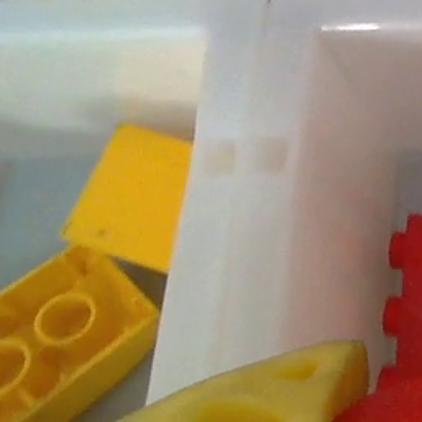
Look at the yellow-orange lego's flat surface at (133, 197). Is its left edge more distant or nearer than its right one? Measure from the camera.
More distant.
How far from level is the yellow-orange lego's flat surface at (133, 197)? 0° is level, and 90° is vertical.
1°.
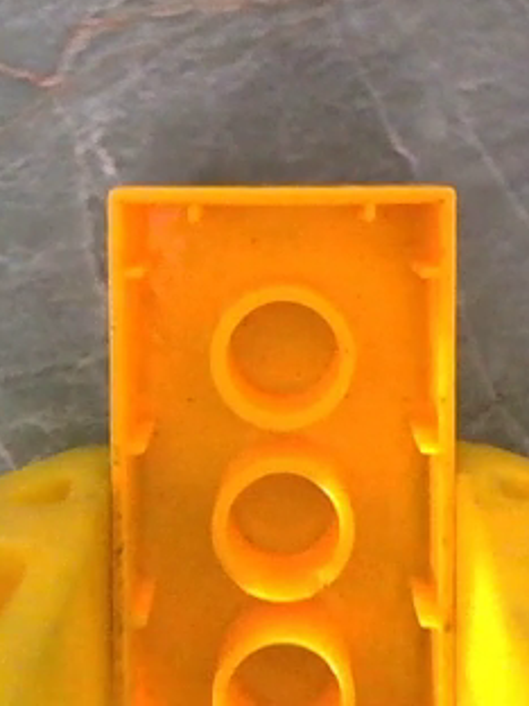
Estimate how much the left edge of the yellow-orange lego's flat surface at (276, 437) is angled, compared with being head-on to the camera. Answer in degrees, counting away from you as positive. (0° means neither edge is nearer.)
-1
